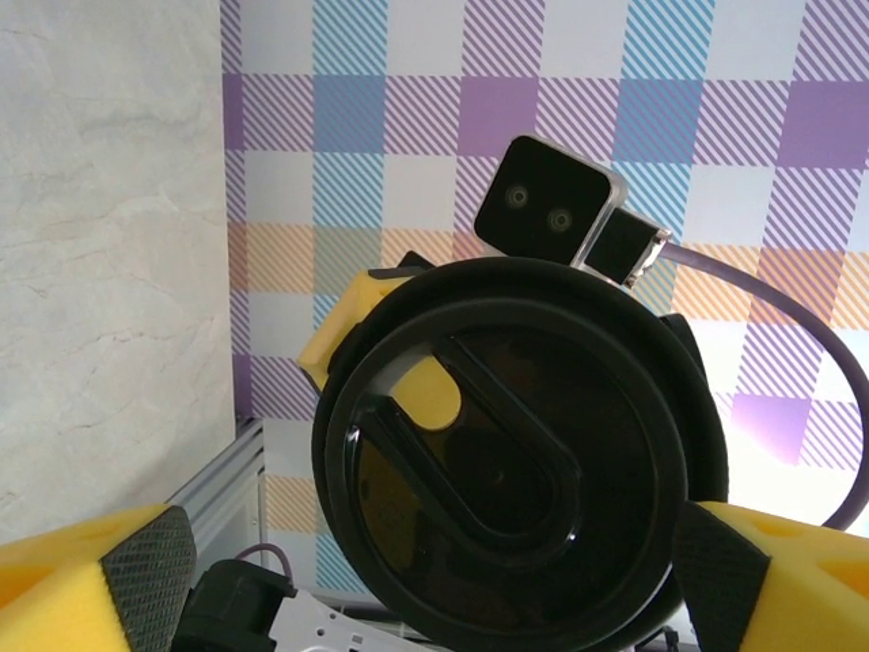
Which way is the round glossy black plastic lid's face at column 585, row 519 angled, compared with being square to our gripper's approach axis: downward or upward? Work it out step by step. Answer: Normal (right, down, forward): (-0.30, -0.03, -0.95)
Fingers: (-0.02, -0.44, 0.90)
Result: upward
